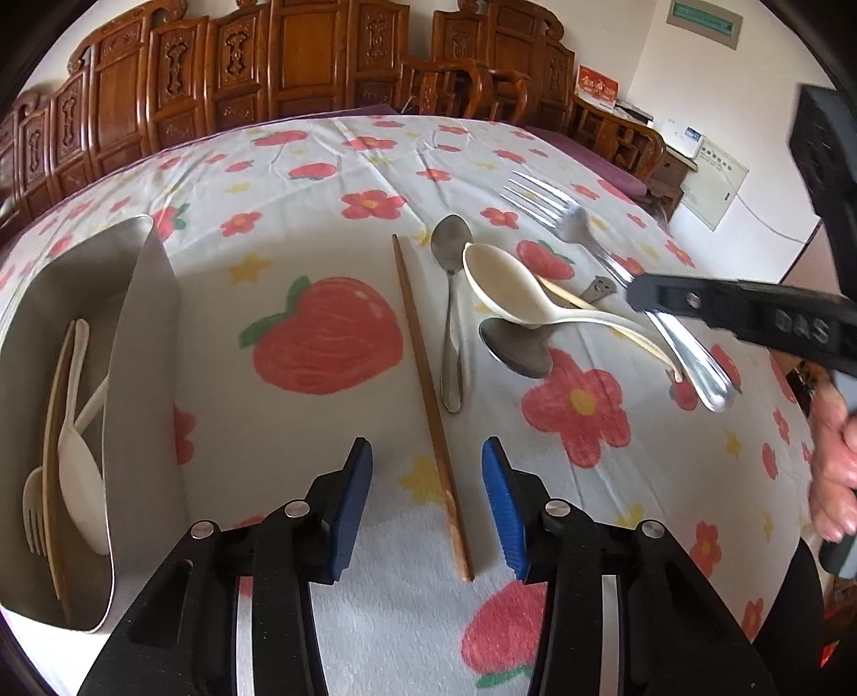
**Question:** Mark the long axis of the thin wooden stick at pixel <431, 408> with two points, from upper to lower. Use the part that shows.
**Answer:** <395, 234> and <468, 581>

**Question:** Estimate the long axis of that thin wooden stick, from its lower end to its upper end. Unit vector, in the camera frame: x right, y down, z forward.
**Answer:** x=-0.18, y=-0.79, z=0.59

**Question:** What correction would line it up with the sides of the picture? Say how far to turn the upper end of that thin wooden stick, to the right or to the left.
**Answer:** Turn it 12° right.

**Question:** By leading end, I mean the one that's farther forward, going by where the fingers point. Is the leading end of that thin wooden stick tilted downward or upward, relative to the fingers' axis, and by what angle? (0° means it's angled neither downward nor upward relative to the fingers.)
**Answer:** 40° up.

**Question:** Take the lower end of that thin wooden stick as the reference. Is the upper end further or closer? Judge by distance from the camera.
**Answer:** Further.

